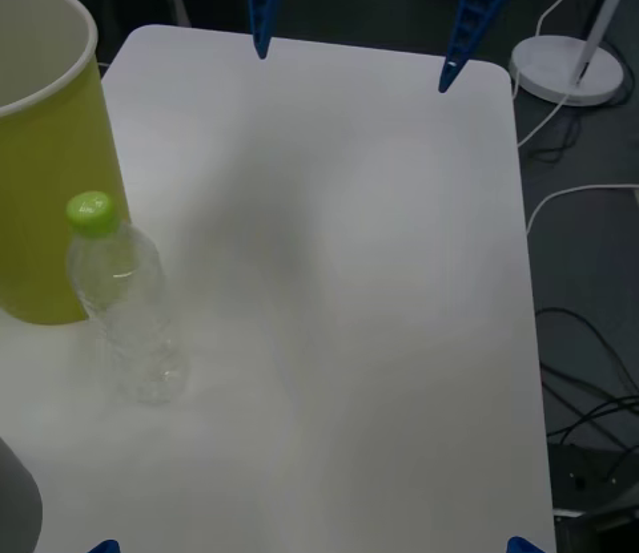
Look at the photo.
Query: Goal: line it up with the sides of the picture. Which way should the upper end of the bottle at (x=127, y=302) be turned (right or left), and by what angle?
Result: turn it 21 deg right
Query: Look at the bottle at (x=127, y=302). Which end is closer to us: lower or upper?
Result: upper
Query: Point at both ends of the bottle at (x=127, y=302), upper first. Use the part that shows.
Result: (x=86, y=192) and (x=164, y=402)
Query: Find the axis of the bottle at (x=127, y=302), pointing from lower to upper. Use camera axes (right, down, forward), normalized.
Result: [0.06, -0.70, -0.71]
